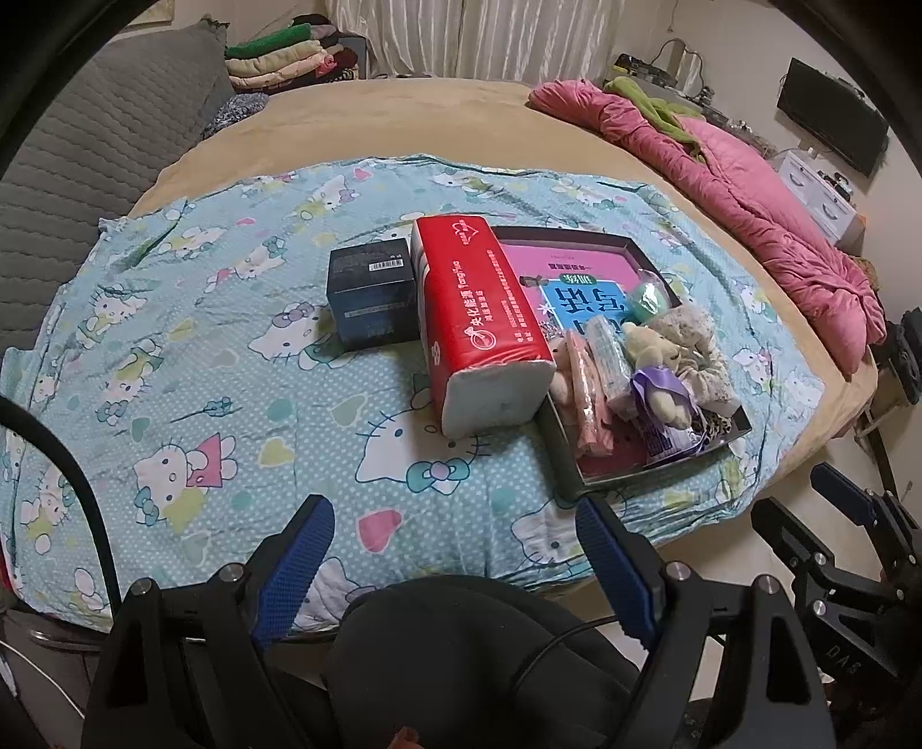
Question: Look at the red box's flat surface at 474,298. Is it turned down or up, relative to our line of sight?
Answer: up

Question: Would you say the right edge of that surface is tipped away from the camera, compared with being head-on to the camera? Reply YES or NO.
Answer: YES

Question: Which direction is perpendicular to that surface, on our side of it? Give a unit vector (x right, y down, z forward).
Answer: [0.08, -0.56, -0.82]

